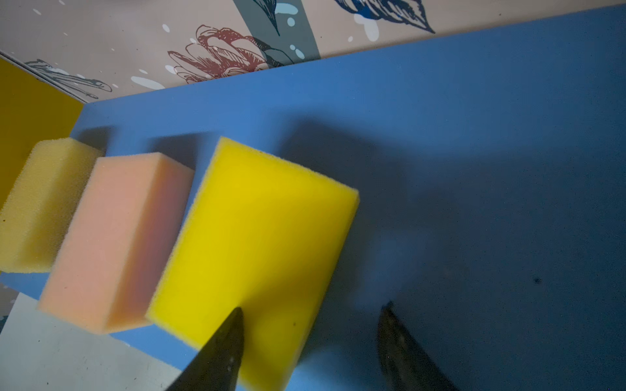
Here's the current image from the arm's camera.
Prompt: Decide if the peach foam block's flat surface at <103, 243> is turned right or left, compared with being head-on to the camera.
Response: left

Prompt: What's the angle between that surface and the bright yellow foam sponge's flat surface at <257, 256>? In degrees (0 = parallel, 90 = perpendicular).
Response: 9°

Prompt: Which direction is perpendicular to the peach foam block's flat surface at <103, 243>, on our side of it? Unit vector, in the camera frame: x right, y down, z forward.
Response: [-0.33, -0.29, -0.90]

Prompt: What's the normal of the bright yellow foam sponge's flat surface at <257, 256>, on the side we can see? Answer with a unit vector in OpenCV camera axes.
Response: [-0.20, -0.23, -0.95]

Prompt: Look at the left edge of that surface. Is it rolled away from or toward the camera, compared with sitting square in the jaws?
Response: away

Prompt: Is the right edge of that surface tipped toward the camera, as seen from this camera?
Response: yes

